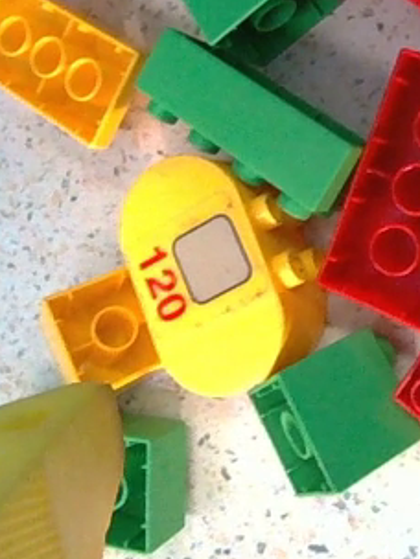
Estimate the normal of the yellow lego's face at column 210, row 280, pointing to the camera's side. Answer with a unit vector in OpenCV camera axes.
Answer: [-0.49, 0.08, -0.87]
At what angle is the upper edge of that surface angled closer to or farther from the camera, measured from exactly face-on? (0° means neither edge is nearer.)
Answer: Closer to the camera by 5 degrees
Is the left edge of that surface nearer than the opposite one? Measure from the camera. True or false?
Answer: False
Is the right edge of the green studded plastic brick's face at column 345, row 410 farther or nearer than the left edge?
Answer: Farther
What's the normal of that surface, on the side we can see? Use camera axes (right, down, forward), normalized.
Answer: [0.17, -0.27, -0.95]
